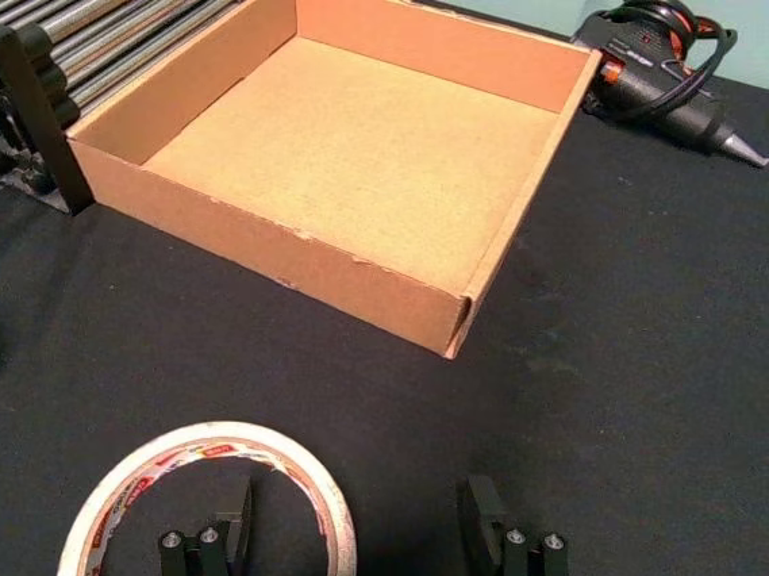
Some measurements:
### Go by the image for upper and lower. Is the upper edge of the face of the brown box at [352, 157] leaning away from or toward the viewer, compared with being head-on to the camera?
away

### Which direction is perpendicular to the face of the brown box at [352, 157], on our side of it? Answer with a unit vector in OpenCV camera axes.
x=0.07, y=-0.63, z=-0.77

